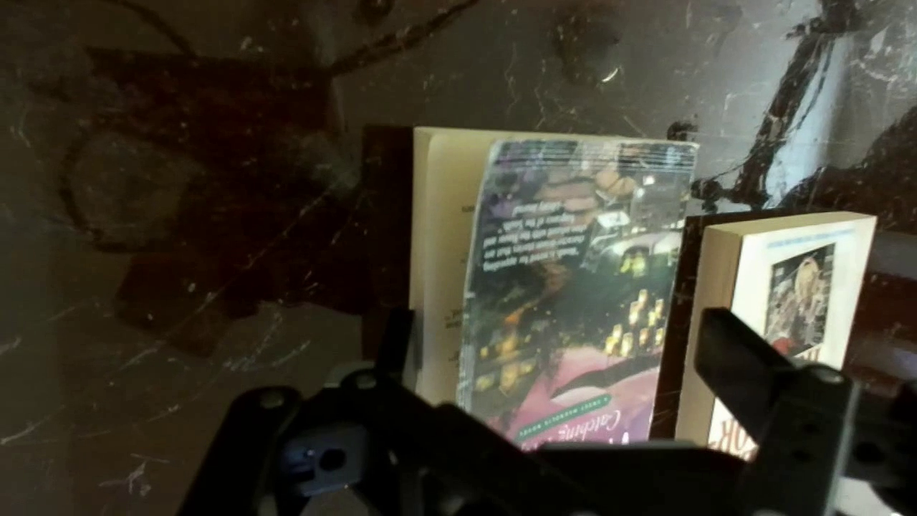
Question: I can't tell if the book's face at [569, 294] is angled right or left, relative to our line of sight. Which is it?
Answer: Right.

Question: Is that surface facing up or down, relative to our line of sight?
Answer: Down.

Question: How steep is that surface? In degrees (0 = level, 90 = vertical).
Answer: 7 degrees.

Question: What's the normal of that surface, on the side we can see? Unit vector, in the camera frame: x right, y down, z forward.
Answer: (0.52, 0.22, -0.82)

